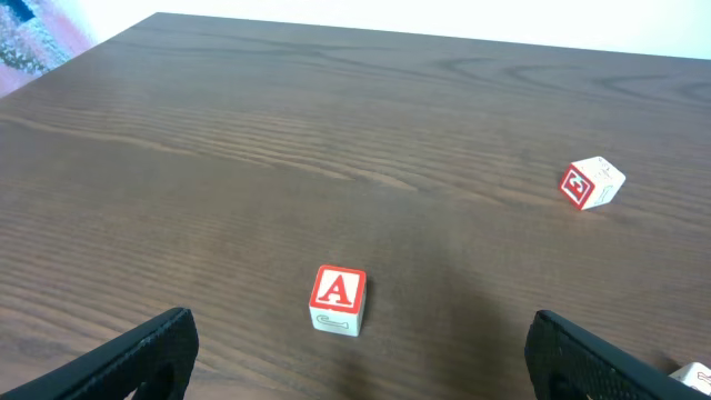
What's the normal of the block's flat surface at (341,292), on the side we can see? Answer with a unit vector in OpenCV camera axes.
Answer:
(-0.05, -0.69, -0.73)
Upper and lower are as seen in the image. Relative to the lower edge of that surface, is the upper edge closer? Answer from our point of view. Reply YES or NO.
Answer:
NO
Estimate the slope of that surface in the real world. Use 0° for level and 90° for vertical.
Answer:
2°
